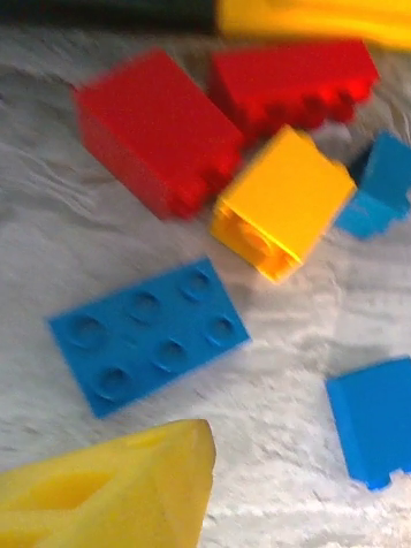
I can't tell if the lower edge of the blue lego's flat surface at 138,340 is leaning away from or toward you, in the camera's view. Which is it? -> Toward me.
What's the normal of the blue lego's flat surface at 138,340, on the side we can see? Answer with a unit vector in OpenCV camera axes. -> x=0.10, y=-0.28, z=-0.96
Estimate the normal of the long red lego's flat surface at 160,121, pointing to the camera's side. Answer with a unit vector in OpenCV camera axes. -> x=0.11, y=-0.24, z=-0.96
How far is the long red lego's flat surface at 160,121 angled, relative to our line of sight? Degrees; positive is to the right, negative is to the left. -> 4
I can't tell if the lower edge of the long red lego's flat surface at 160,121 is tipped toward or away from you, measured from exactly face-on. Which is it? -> Toward me.
